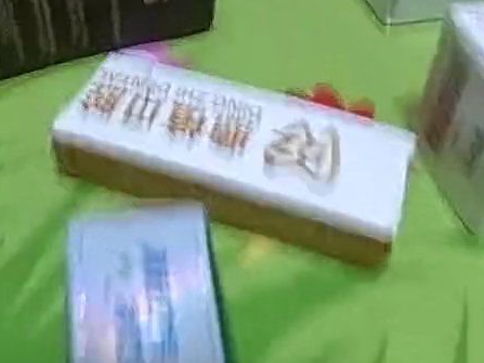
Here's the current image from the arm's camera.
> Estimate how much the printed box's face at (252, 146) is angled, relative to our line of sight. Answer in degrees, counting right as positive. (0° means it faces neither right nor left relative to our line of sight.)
4
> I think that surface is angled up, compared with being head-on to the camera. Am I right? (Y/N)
Y
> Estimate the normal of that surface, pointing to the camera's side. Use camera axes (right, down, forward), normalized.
x=0.05, y=-0.60, z=-0.80
